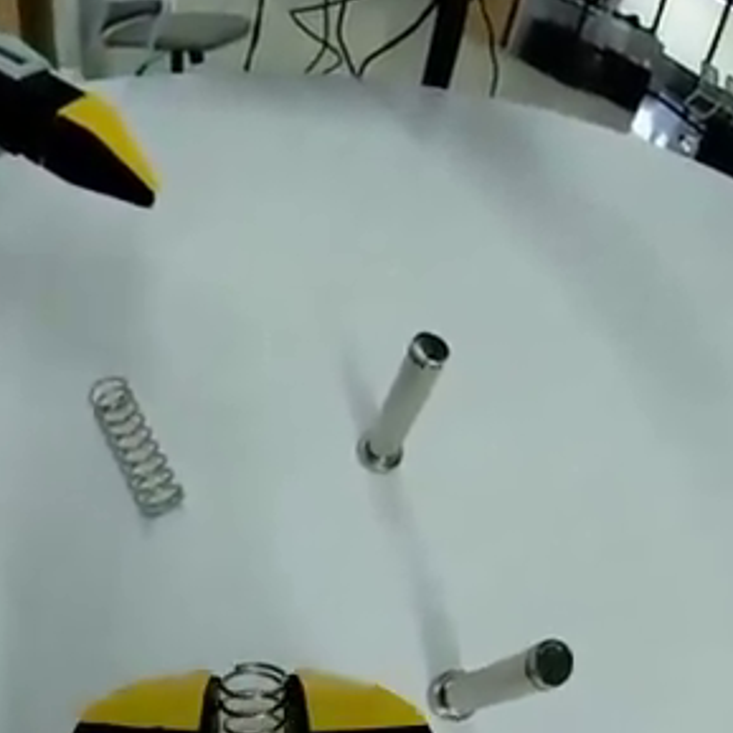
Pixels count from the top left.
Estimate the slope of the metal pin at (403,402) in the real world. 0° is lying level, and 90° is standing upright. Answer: 88°
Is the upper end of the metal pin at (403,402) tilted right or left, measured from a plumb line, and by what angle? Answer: 0°
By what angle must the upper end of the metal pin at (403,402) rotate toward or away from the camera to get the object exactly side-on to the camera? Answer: turn it away from the camera by 51°
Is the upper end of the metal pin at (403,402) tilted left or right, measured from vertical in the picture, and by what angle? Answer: right by 26°
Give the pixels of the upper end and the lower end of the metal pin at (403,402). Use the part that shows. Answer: (435,334) and (370,470)
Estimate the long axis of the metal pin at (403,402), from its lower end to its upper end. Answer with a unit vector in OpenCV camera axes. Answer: (0.23, -0.64, -0.74)
